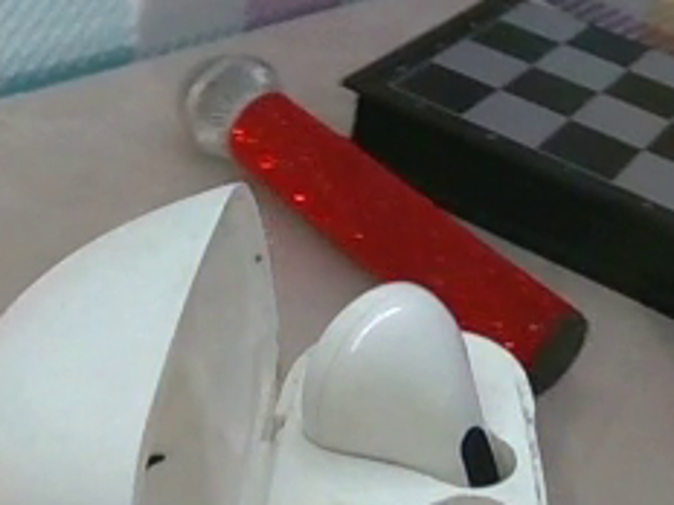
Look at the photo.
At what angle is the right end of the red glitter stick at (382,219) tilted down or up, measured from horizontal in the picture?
36° down
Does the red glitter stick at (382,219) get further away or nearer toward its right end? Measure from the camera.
nearer
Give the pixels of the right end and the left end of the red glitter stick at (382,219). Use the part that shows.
(575,358) and (189,79)
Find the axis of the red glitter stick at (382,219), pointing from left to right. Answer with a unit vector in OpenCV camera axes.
x=0.67, y=0.51, z=-0.54
